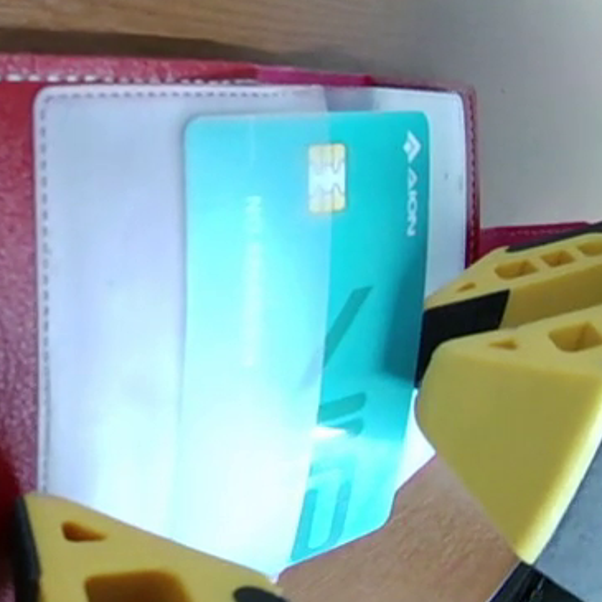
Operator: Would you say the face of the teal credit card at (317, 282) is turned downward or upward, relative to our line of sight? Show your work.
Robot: Normal (right, down, forward): (0.64, 0.20, -0.74)
Result: Downward.
